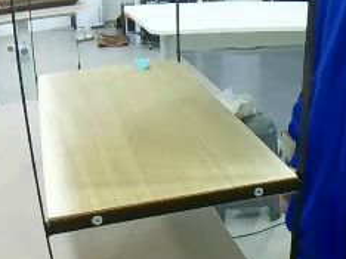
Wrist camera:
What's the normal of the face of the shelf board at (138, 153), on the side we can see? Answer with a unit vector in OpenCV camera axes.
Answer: x=-0.03, y=-0.93, z=-0.38
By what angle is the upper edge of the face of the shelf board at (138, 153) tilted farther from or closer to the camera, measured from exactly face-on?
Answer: 66 deg farther.
